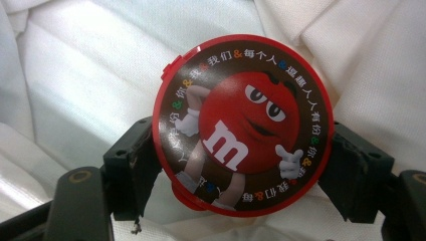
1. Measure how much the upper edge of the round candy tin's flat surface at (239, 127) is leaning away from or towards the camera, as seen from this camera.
1 degree towards
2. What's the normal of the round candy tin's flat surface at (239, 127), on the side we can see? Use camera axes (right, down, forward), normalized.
x=0.02, y=-0.01, z=-1.00
